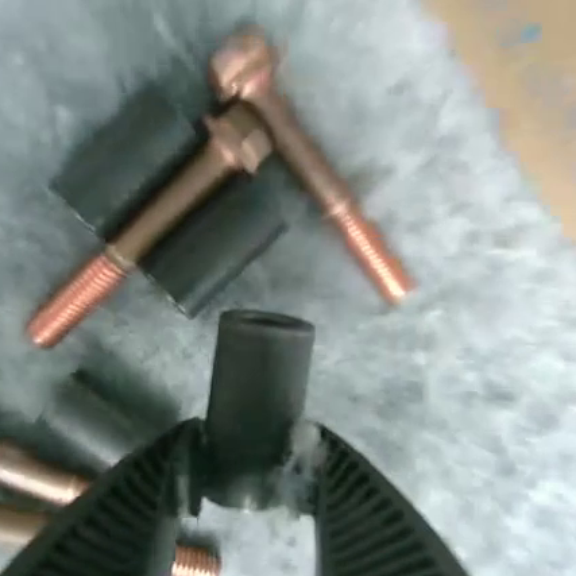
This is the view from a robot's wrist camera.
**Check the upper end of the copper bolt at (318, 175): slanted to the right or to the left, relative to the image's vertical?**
to the left

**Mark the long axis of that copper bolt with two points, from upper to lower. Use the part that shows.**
(225, 41) and (402, 298)

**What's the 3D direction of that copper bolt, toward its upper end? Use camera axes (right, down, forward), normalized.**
x=-0.59, y=-0.78, z=-0.23

